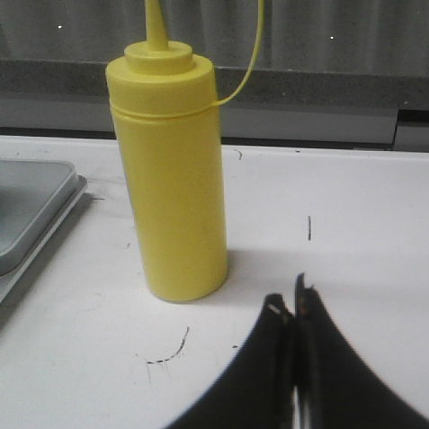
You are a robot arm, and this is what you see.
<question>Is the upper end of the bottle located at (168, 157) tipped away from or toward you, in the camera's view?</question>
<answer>Toward me.</answer>
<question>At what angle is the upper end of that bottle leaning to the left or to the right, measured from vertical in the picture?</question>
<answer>To the left by 8°.</answer>
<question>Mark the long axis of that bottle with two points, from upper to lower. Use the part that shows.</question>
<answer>(146, 0) and (188, 300)</answer>
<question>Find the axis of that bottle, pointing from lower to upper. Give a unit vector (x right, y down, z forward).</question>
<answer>x=-0.07, y=-0.85, z=-0.52</answer>
